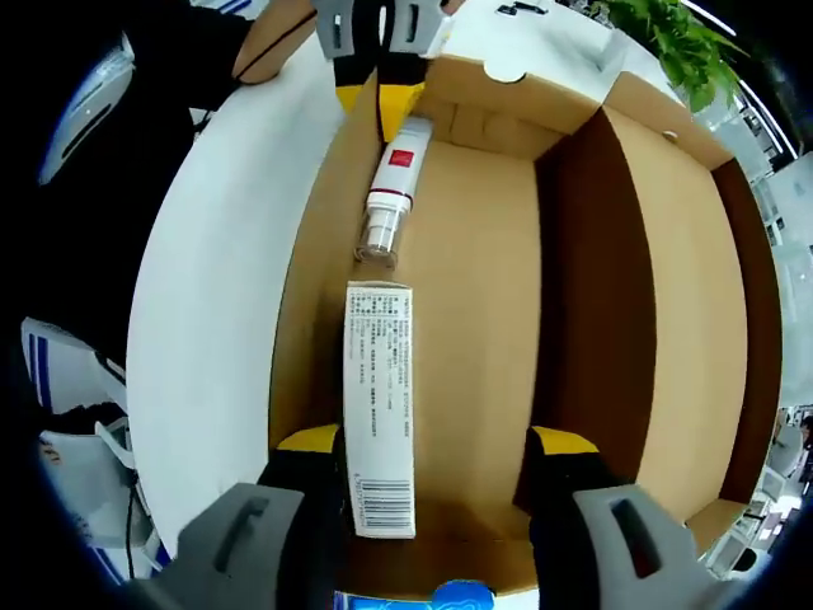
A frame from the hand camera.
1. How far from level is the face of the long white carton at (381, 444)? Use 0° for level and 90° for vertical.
4°.
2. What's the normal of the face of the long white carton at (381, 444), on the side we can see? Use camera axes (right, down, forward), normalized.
(0.00, -0.25, -0.97)
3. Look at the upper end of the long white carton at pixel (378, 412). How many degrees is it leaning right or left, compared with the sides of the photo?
1° left.
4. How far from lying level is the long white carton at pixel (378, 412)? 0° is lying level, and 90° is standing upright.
3°.
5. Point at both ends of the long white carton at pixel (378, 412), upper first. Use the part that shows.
(381, 282) and (383, 538)
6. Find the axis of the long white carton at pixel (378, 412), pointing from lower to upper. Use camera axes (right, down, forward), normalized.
(0.01, -0.97, 0.24)
